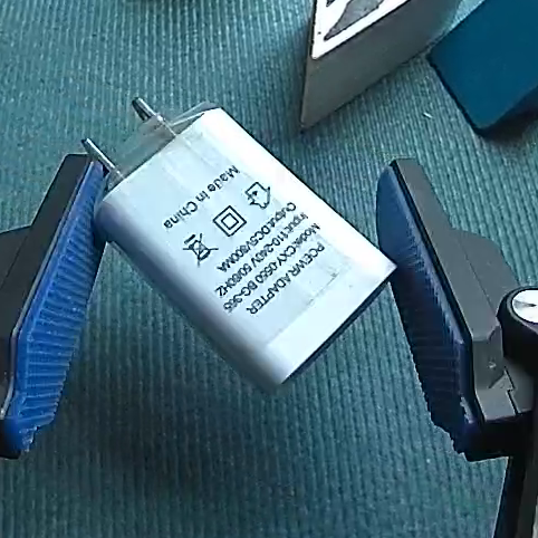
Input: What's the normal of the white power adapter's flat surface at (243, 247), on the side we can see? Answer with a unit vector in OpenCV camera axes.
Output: [0.01, -0.24, -0.97]
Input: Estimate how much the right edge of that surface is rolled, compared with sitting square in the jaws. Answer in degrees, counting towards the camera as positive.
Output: 3
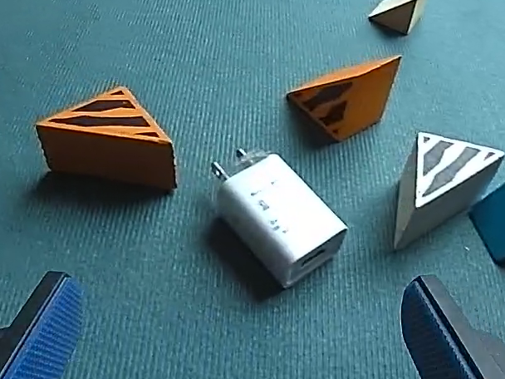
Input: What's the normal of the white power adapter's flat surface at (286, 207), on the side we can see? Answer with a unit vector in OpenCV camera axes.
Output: [0.07, -0.59, -0.80]
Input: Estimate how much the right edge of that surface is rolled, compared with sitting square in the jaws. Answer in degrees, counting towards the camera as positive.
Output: -2
